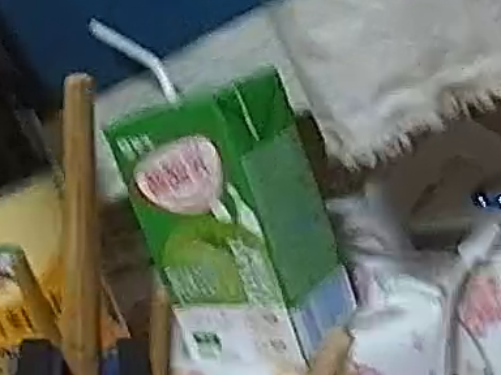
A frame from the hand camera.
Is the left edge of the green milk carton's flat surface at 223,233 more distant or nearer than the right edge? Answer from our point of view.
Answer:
More distant
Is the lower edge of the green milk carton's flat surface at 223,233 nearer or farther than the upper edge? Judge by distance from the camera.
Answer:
Farther
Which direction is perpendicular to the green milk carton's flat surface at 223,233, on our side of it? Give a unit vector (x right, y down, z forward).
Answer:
[-0.59, 0.35, -0.73]
